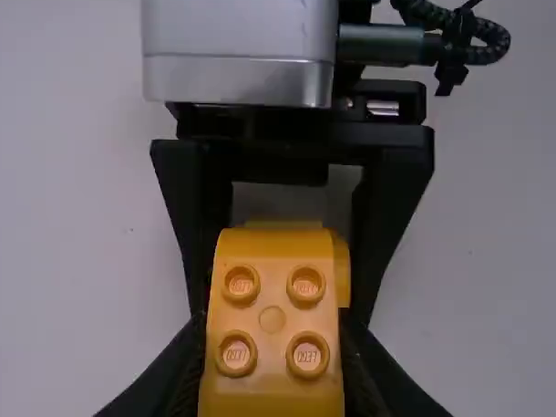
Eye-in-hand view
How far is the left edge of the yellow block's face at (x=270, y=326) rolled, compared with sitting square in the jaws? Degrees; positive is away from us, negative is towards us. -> 3
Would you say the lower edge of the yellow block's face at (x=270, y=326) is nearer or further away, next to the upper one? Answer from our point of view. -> nearer
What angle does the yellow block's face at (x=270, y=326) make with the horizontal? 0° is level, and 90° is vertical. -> 3°
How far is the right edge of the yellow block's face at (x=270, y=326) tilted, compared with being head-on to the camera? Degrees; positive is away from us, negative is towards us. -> -3
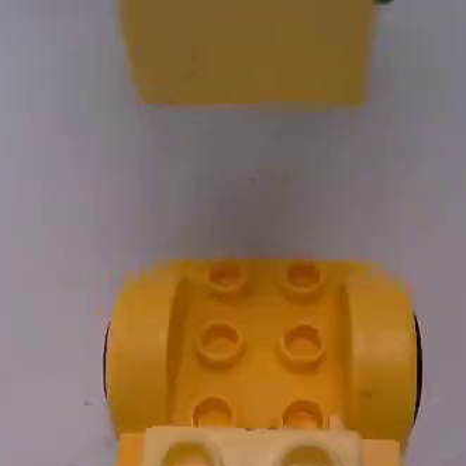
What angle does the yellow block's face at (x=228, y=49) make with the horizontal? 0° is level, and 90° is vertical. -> 83°
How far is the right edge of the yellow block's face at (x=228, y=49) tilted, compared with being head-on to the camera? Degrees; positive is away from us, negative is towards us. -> -4
